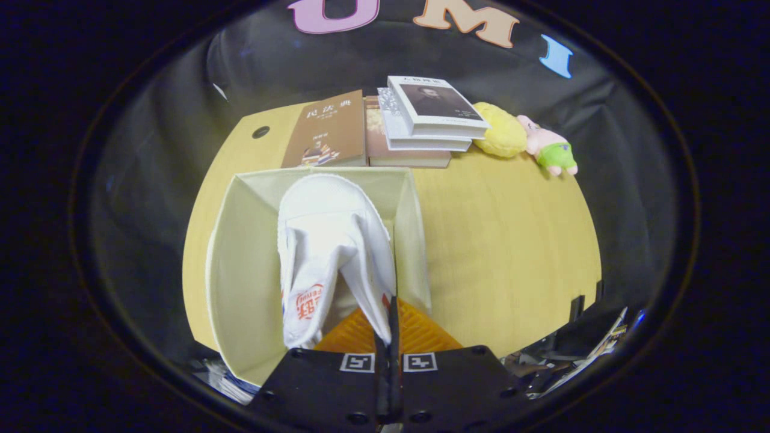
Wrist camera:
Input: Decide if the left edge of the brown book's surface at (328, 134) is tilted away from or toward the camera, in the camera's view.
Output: away from the camera
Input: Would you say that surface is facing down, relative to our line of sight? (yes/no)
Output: no
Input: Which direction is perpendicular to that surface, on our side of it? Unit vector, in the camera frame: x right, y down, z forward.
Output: [-0.21, -0.36, -0.91]
